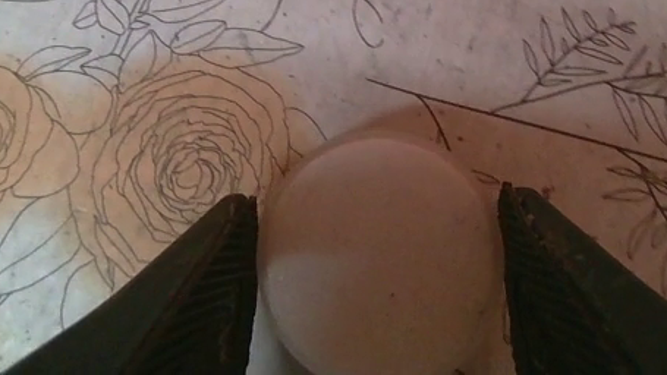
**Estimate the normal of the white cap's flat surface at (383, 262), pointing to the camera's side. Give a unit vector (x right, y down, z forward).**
(-0.06, -0.01, -1.00)

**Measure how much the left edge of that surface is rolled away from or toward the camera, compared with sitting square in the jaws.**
1 degree toward

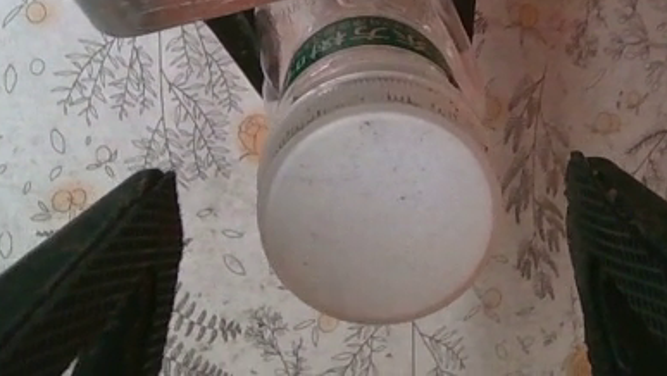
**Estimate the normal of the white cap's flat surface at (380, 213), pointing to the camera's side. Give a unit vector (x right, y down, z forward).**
(0.00, 0.50, -0.87)

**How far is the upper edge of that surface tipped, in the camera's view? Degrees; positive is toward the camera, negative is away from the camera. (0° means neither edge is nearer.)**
32

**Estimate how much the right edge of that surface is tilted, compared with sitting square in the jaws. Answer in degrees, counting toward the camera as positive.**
-3

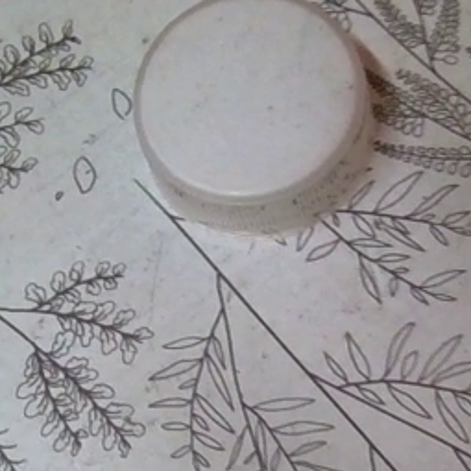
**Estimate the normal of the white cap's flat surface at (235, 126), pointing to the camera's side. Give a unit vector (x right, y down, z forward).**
(-0.08, -0.41, -0.91)

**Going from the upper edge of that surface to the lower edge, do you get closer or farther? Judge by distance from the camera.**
Closer

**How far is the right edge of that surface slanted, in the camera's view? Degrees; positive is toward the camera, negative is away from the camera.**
5

